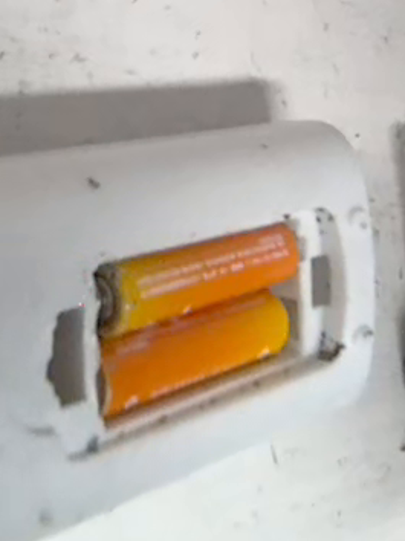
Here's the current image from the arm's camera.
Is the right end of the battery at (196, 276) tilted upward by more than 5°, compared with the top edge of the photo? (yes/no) yes
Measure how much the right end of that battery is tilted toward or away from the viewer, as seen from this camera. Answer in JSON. {"direction": "away", "degrees": 46}
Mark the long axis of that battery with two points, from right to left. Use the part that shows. (300, 246) and (93, 307)
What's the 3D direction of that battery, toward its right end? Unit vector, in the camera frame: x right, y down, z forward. x=0.67, y=-0.19, z=0.72
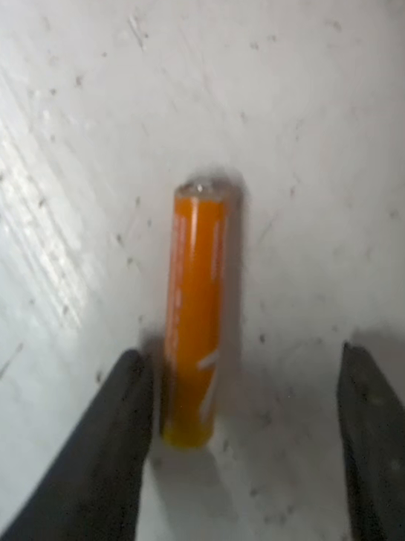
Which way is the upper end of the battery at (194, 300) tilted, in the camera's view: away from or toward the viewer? toward
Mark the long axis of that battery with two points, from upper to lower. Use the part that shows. (203, 176) and (184, 447)
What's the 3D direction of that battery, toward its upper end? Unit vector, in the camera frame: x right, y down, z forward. x=0.06, y=-0.93, z=-0.36
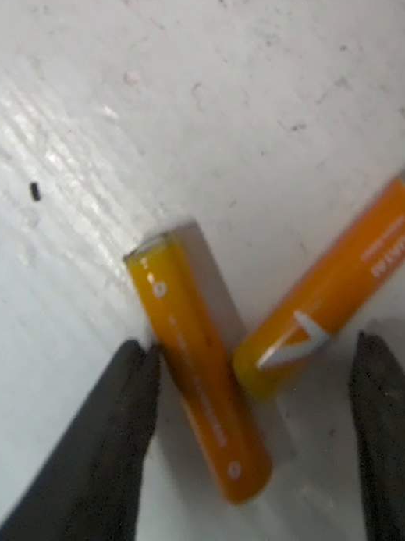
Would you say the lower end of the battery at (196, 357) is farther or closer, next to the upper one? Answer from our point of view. farther
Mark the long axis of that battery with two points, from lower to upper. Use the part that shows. (252, 497) and (148, 239)
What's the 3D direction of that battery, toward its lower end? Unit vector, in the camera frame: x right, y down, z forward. x=0.41, y=0.88, z=0.25
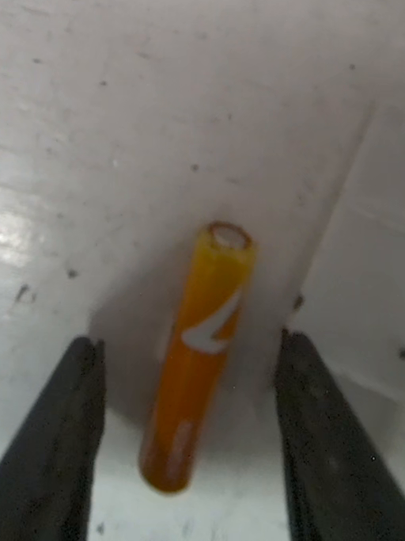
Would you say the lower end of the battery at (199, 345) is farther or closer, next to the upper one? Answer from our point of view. farther
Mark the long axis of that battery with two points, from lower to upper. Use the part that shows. (155, 488) and (236, 225)
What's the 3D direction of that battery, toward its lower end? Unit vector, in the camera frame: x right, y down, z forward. x=-0.29, y=0.83, z=0.48
